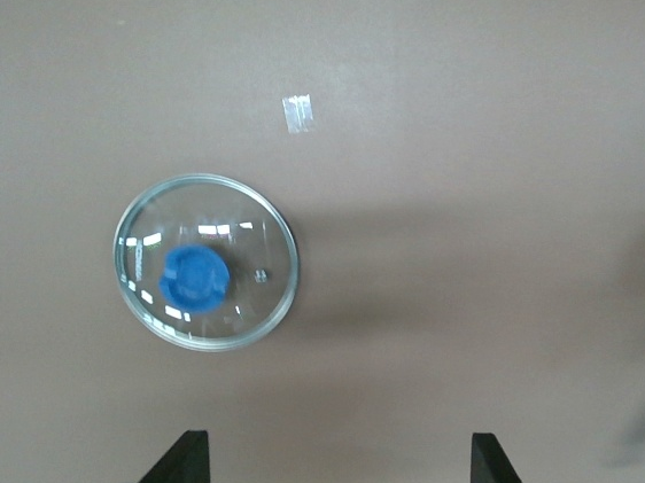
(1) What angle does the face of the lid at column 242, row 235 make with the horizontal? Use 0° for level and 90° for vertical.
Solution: 0°
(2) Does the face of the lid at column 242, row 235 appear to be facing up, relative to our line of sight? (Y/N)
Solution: N
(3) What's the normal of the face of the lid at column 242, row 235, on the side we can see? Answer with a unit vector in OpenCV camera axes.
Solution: x=-0.03, y=0.22, z=-0.98
